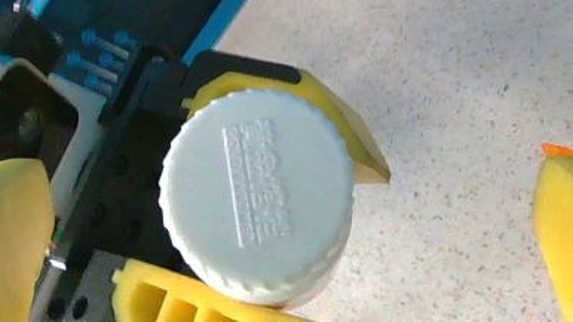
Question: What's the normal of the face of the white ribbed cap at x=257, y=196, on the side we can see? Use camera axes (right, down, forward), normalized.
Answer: x=-0.03, y=-0.23, z=-0.97

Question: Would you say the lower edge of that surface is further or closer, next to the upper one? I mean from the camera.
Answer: Closer.

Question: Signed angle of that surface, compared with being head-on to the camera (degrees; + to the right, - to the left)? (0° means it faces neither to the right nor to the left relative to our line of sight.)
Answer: -4

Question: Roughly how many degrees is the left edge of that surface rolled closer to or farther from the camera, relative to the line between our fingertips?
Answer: Farther from the camera by 1°.

